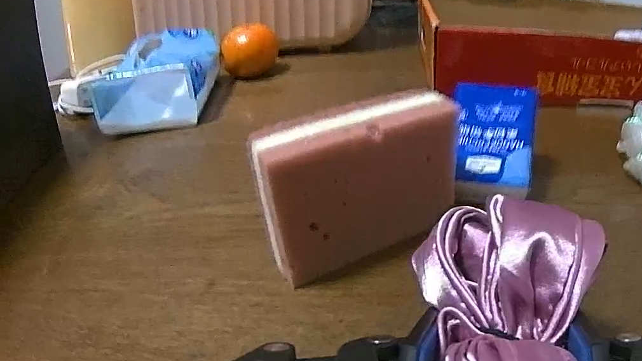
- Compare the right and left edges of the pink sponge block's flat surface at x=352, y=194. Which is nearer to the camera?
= left
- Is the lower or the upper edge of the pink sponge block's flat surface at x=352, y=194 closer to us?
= upper
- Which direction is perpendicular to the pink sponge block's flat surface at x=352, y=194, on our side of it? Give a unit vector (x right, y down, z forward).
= x=0.41, y=0.41, z=-0.81
